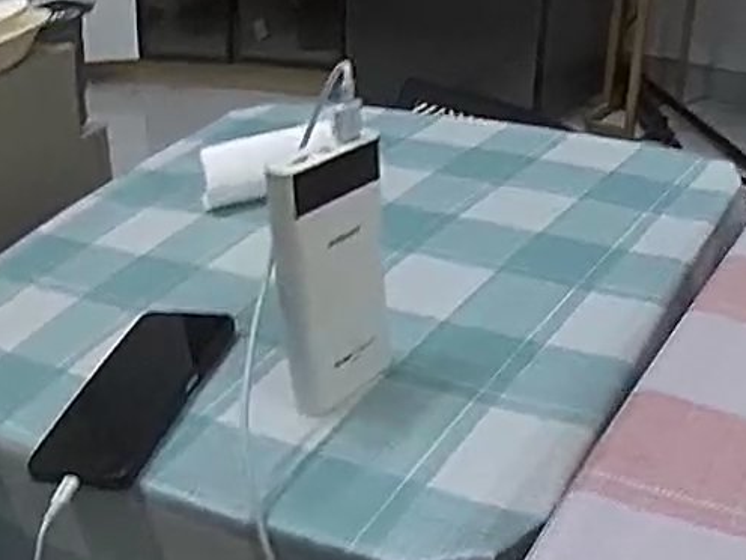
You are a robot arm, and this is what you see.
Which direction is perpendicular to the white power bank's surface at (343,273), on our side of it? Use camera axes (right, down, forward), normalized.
[0.70, 0.26, -0.66]
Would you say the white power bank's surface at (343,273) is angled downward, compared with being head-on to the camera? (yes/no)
yes
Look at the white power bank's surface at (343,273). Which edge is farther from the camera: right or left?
right
